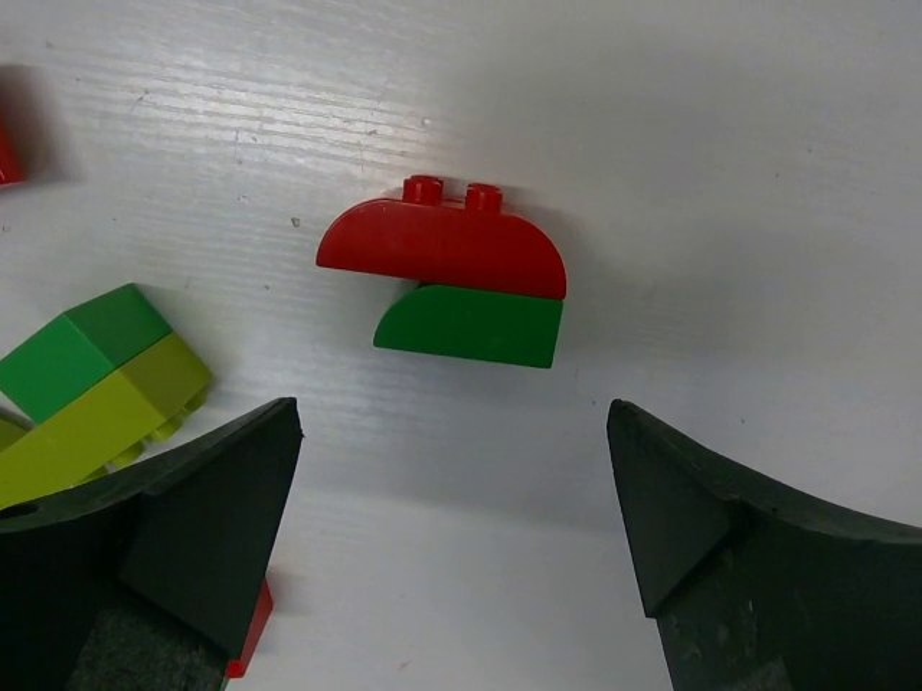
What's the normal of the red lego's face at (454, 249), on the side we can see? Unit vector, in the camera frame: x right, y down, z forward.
(0.00, 0.34, -0.94)

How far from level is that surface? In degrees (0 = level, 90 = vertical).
1°

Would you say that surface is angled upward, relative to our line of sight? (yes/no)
No

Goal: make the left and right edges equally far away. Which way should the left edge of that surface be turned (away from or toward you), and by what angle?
Turn it 1° toward me

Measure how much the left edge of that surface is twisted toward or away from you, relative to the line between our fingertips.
2° toward me

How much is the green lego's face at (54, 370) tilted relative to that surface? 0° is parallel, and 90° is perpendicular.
1°

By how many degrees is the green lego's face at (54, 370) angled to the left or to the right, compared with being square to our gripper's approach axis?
0°

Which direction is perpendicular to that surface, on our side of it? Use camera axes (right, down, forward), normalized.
(-0.02, 0.34, -0.94)

